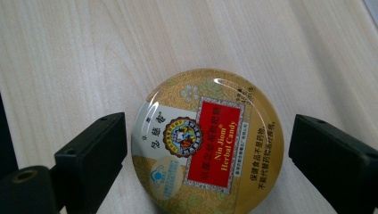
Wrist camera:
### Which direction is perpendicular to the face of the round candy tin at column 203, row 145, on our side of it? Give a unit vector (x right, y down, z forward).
(0.01, -0.13, -0.99)

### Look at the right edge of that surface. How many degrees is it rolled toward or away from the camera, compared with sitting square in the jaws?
0°

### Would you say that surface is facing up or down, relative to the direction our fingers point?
up

